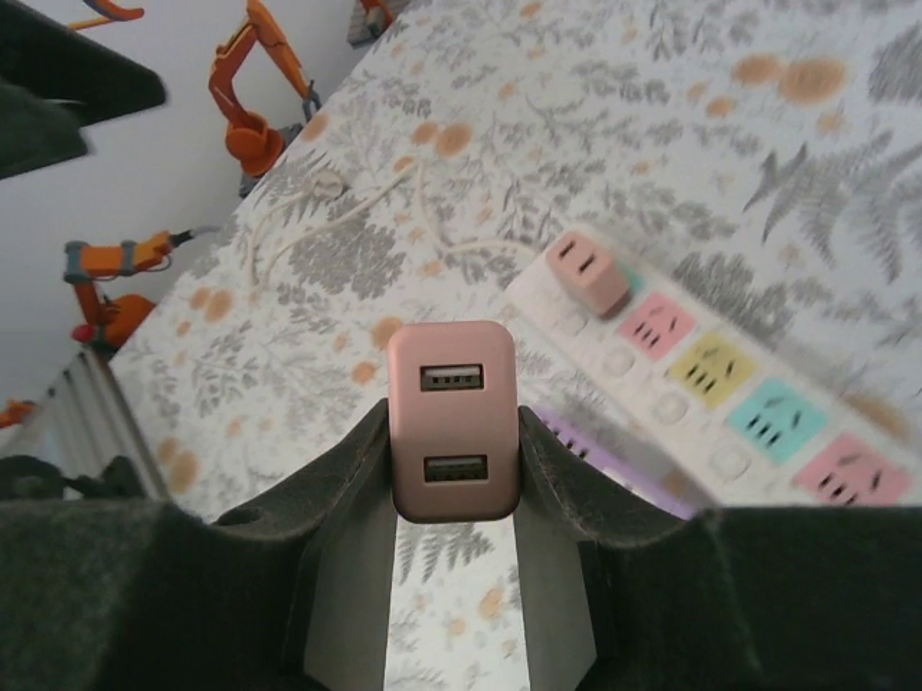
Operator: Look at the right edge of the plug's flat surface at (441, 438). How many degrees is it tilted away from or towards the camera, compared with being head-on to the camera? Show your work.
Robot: Normal (right, down, forward): x=0.00, y=0.14, z=-0.99
Result: 2 degrees towards the camera
